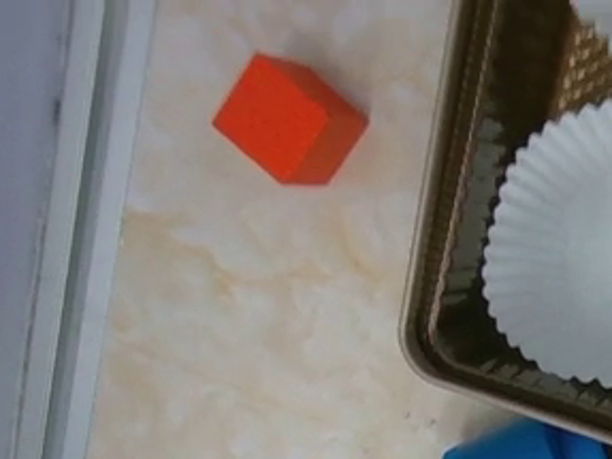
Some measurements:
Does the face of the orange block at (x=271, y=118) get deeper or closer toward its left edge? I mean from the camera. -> deeper
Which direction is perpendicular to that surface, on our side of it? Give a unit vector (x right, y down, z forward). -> x=-0.47, y=0.02, z=-0.88
